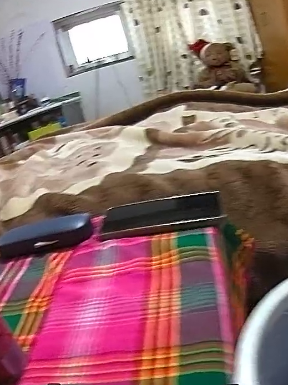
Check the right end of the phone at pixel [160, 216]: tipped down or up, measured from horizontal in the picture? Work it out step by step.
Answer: Ends: right [224, 207]; left [96, 227]
Result: Up.
